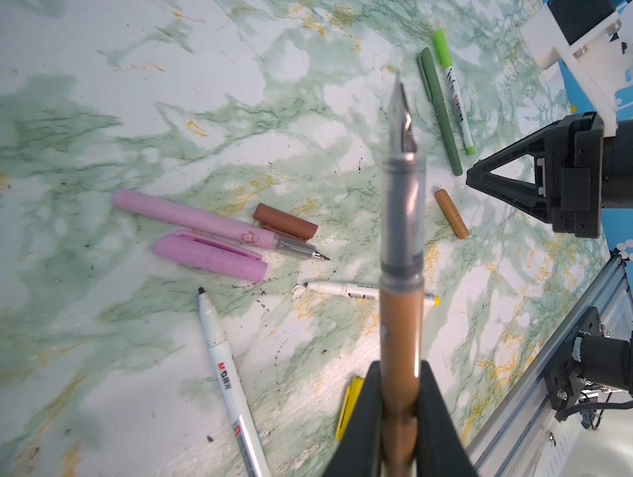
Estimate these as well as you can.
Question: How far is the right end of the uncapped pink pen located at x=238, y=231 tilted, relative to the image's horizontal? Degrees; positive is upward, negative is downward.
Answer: -15

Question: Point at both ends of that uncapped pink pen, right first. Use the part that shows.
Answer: x=326, y=255 and x=113, y=197

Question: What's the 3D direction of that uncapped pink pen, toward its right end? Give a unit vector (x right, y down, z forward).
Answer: [0.92, 0.27, 0.28]

